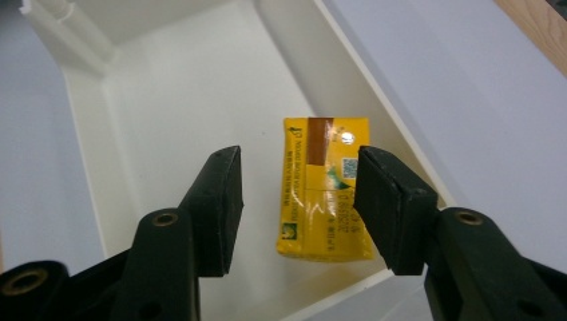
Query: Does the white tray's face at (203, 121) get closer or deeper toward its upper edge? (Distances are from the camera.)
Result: deeper
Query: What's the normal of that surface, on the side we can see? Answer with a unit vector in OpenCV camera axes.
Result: (-0.06, -0.33, -0.94)
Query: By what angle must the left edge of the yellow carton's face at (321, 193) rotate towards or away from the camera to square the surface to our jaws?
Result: turn it 7° towards the camera
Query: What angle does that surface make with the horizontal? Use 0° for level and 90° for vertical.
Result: 6°
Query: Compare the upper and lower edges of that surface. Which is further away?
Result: upper
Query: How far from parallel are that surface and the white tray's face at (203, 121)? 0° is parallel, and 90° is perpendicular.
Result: 5°
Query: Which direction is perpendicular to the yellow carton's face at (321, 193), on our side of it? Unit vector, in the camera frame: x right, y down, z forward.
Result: (-0.11, -0.25, -0.96)
